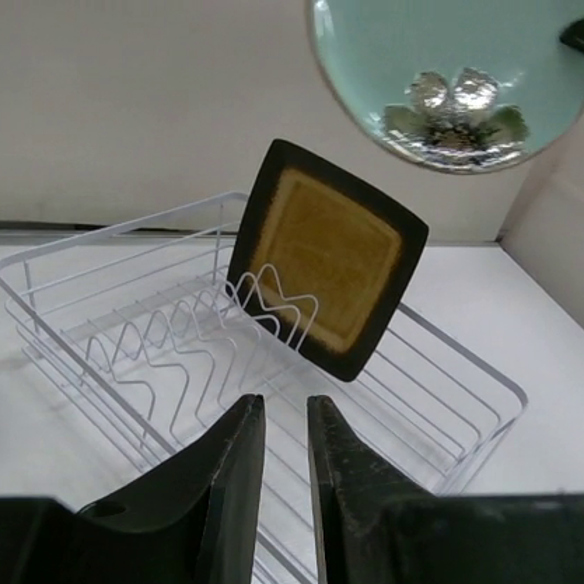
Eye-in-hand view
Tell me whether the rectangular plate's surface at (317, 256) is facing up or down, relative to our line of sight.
down
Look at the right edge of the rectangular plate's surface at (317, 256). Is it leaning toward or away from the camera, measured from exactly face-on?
toward
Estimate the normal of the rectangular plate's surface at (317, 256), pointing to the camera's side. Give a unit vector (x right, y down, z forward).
[-0.58, 0.21, -0.78]
